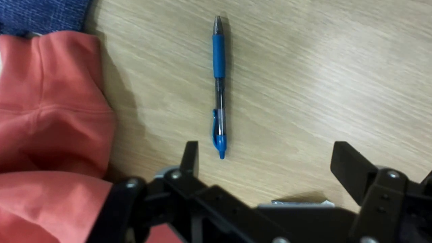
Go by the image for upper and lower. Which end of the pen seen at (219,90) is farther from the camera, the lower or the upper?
lower
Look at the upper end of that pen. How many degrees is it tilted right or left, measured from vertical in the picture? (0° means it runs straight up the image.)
left by 1°
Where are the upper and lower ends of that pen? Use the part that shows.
(218,15) and (220,159)
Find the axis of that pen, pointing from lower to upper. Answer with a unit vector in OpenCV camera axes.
(-0.02, -0.93, -0.36)
